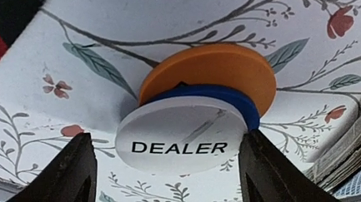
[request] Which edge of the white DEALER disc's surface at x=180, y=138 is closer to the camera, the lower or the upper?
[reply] upper
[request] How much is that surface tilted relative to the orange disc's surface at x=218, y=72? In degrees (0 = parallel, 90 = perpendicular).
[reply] 1°
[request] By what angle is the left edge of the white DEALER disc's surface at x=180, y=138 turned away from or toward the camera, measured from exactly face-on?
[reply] toward by 5°
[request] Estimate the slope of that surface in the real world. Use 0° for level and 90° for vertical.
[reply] 6°
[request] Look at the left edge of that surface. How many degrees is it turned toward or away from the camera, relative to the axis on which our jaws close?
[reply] 0°
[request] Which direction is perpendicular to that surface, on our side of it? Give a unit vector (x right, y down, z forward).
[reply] (0.06, 0.71, -0.71)
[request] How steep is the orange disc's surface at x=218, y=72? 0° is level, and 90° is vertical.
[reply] 6°
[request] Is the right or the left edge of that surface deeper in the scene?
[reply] right
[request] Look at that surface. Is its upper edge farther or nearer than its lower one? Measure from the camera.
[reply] nearer
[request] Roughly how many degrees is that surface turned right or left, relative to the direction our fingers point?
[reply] right by 2°
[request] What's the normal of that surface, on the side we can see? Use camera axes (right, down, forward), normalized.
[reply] (0.08, 0.70, -0.71)
